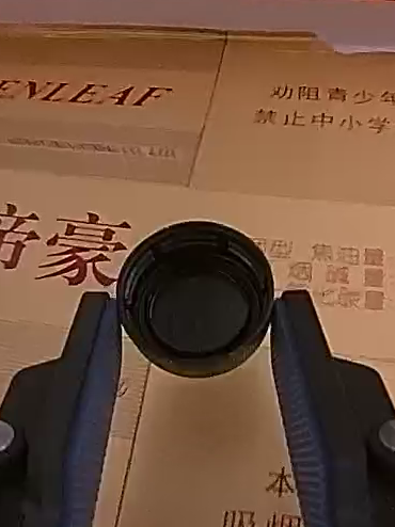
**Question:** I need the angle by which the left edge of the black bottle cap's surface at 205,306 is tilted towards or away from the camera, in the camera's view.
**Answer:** away by 7°

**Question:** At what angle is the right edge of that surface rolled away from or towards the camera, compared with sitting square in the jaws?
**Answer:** towards by 8°

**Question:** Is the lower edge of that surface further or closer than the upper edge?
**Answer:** closer

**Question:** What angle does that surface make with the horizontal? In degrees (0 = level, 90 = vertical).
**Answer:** 14°

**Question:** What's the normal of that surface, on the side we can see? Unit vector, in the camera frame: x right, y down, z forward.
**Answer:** [-0.13, -0.35, -0.93]

